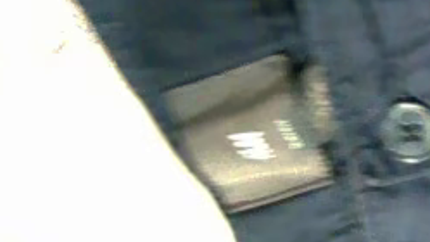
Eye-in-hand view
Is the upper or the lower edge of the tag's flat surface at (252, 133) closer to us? Upper
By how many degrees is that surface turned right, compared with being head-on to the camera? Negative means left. 4
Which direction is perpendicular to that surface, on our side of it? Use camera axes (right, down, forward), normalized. [0.01, 0.26, -0.96]
